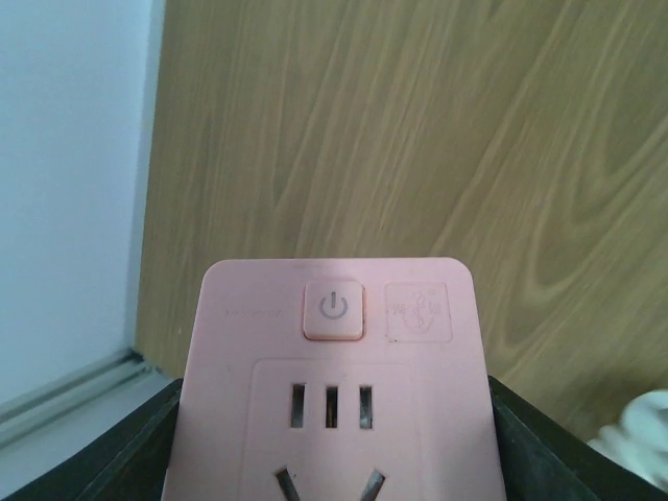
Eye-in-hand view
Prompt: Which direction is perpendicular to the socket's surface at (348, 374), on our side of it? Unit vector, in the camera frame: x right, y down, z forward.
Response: (-0.05, -0.50, -0.86)

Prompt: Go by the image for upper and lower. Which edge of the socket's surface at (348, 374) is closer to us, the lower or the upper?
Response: The lower edge

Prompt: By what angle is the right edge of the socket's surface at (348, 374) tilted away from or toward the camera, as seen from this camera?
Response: Toward the camera by 1°

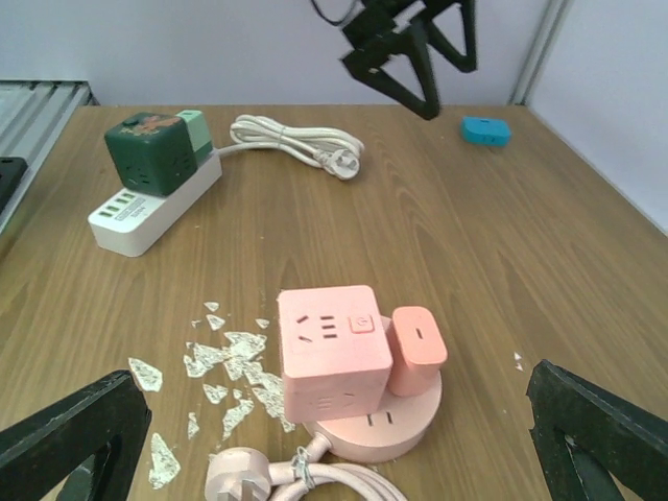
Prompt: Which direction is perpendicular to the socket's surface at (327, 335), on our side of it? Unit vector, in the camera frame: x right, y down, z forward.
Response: (0.08, -0.71, -0.70)

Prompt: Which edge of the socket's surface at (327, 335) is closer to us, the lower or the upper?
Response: The lower edge

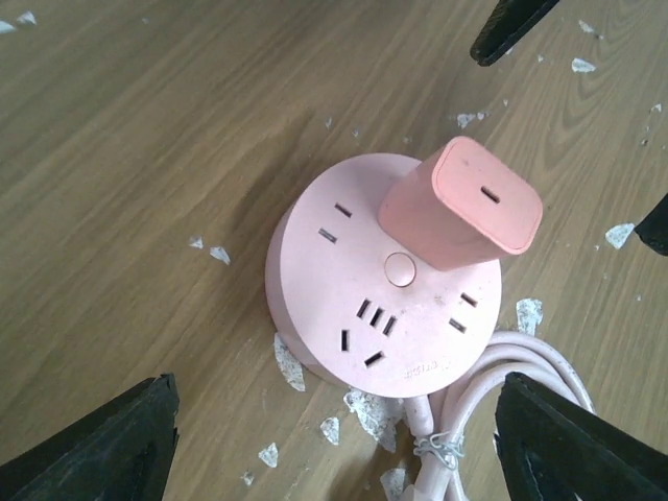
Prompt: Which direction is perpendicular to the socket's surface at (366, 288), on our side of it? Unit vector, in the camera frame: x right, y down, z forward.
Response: (0.32, -0.20, -0.92)

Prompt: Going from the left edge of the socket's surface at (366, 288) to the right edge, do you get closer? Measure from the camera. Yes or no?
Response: No

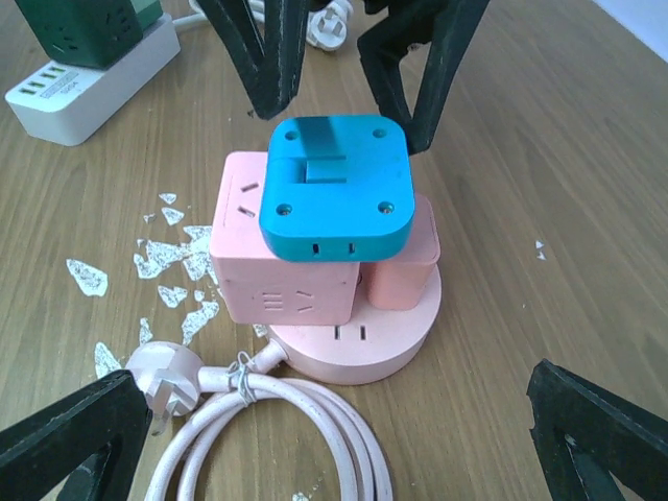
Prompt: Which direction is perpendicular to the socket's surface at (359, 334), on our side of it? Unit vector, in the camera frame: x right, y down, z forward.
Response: (0.04, -0.54, -0.84)

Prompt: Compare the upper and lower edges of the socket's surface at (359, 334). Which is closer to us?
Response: The lower edge

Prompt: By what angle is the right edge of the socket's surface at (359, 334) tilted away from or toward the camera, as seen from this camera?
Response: Away from the camera by 6°

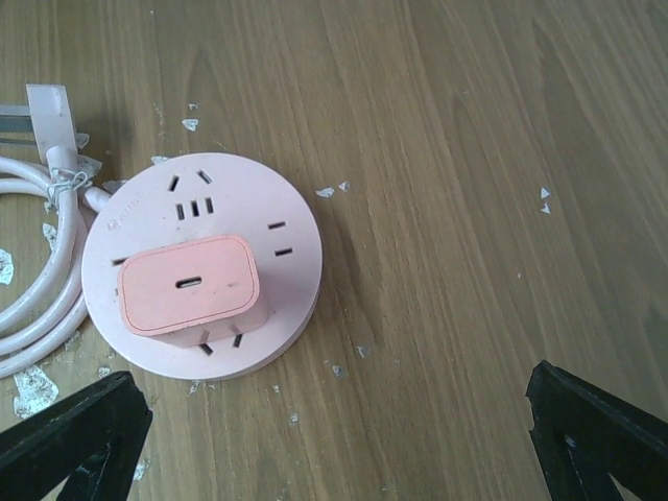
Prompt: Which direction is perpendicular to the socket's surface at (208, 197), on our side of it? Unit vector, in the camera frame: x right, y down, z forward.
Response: (0.09, -0.30, -0.95)

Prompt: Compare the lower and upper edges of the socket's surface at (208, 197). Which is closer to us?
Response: The lower edge

